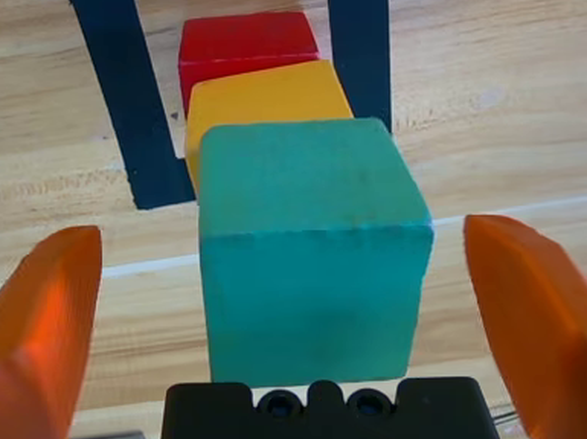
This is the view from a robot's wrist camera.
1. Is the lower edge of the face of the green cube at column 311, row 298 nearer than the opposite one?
No.
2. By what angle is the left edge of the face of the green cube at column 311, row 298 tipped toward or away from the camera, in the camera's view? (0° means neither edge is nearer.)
5 degrees toward.
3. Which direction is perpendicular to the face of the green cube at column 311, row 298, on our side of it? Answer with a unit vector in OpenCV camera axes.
x=0.05, y=0.53, z=-0.85
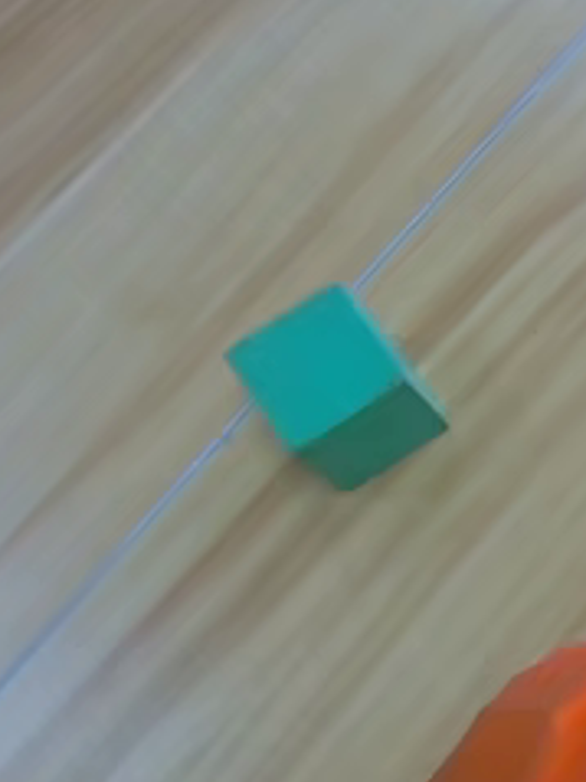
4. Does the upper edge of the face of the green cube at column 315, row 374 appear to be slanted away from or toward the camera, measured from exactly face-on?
Away.
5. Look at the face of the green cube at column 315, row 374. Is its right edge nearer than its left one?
Yes.
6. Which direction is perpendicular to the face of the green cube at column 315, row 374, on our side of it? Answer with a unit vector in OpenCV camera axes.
x=-0.39, y=-0.36, z=-0.85
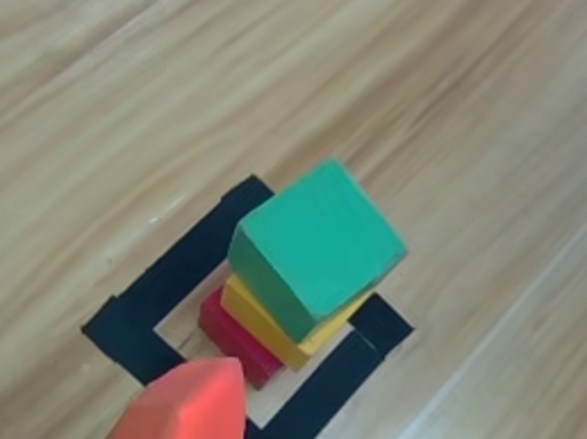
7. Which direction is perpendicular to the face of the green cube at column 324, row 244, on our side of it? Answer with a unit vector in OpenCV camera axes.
x=0.17, y=-0.32, z=-0.93
